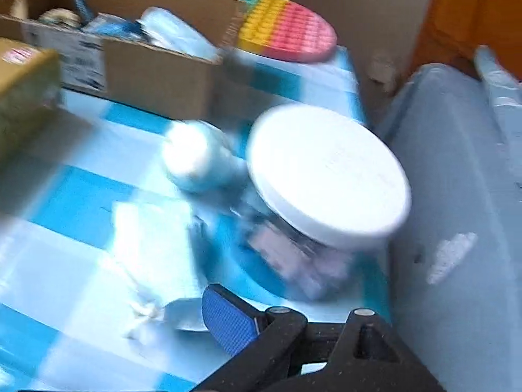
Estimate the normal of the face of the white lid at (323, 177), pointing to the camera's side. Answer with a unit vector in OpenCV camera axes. [0.26, -0.65, -0.72]
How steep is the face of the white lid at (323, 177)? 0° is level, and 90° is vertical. 2°.
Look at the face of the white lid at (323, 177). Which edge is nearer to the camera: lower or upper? Lower.
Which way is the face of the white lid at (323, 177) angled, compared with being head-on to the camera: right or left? Right.
